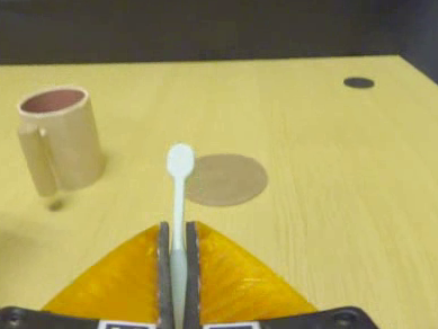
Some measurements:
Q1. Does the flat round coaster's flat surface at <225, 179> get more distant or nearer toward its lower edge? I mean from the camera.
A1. nearer

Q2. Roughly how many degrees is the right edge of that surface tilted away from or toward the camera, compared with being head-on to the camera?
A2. toward by 2 deg

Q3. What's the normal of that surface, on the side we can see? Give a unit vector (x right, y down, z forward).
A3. x=-0.03, y=-0.79, z=-0.61

